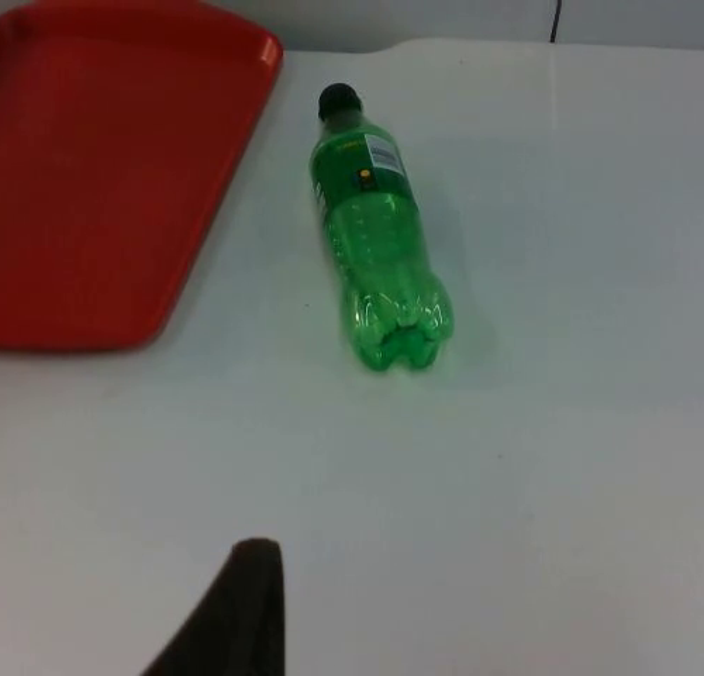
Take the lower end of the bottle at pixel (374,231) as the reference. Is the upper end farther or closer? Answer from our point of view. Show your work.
Ends: upper (333,84); lower (414,369)
Axis, lower to upper (right, down, forward): x=-0.20, y=-0.81, z=0.55
Result: Farther

